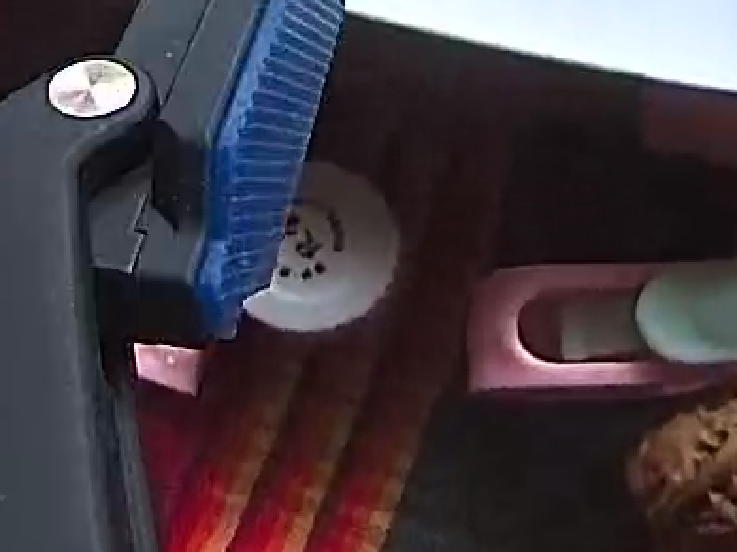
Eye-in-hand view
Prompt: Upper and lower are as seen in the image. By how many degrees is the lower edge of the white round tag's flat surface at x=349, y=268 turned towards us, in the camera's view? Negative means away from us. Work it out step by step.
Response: Normal (right, down, forward): x=-0.16, y=-0.18, z=-0.97
Result: 11

